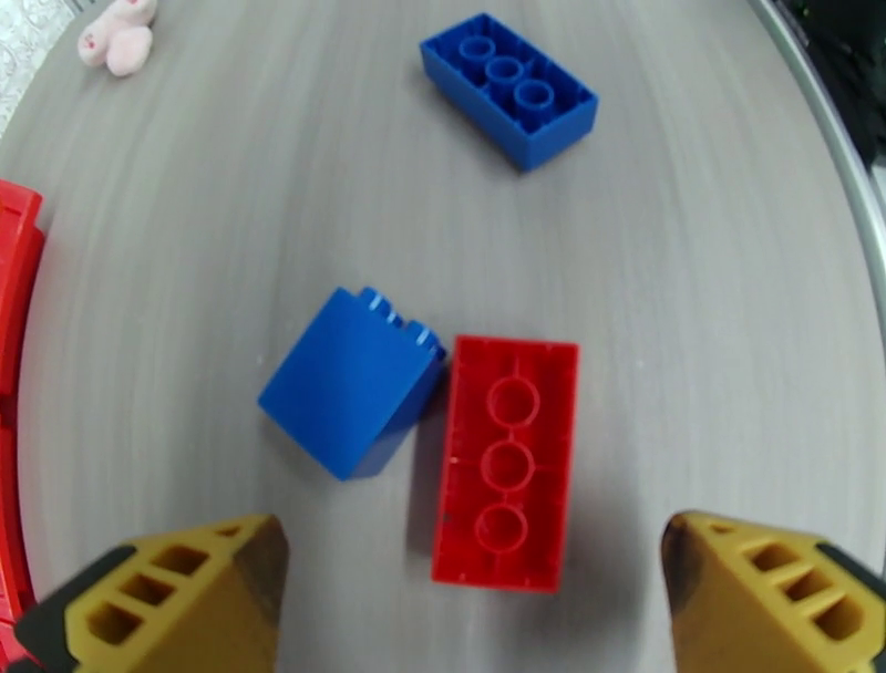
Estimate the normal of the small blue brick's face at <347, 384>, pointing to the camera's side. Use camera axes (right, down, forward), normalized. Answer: [-0.14, -0.21, -0.97]
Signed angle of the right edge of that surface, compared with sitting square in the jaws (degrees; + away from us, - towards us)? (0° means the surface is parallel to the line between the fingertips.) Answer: -6
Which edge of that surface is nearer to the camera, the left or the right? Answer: Right
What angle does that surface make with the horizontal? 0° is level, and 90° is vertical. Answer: 1°
